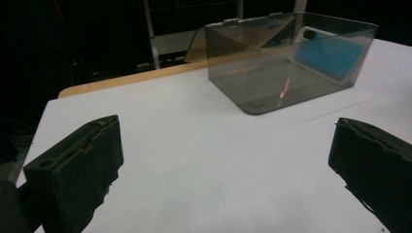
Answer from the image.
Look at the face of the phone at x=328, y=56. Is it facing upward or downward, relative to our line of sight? downward
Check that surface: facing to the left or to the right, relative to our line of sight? to the right
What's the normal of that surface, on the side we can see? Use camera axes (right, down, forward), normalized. [0.38, 0.52, -0.76]
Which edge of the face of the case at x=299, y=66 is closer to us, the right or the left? the left edge
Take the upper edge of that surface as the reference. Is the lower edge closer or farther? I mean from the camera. farther
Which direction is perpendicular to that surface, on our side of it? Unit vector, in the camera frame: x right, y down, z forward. [0.37, 0.53, -0.77]
